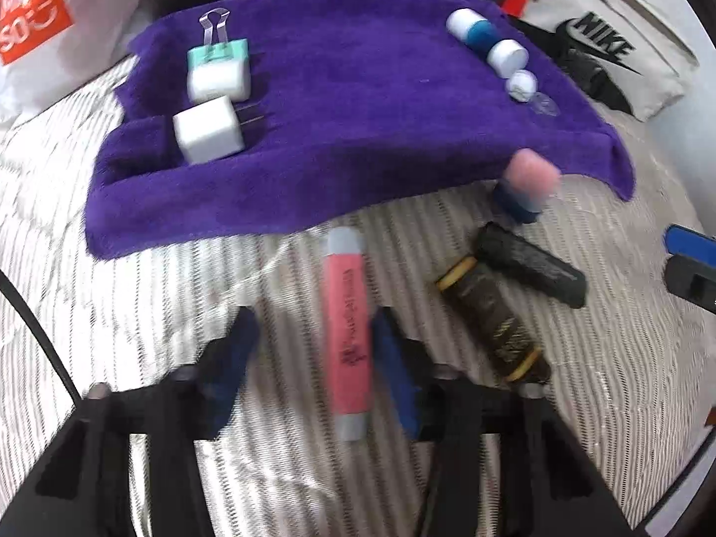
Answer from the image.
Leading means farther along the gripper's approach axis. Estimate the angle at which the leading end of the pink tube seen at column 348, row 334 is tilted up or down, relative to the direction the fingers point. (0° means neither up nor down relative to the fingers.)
Up by 55°.
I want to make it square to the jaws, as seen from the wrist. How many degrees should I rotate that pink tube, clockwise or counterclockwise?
Turn it clockwise by 2°.
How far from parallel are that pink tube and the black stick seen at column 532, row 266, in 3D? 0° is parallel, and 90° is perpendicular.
61°.
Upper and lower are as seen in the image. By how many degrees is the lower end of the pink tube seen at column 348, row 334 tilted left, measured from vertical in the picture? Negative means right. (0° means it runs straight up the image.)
-2
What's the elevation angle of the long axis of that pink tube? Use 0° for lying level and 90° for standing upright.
5°.
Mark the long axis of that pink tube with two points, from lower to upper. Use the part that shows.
column 350, row 441 and column 343, row 226
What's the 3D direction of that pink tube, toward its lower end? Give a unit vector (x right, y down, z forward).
(0.06, 0.97, -0.23)
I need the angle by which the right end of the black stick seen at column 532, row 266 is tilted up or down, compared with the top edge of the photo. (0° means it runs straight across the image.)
Down by 29°.
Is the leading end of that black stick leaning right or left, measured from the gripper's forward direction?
Left.
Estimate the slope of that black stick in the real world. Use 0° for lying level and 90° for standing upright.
1°.
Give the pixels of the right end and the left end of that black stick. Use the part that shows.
column 588, row 300 and column 473, row 235
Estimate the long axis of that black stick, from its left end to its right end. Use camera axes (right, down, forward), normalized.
(0.90, 0.43, -0.02)
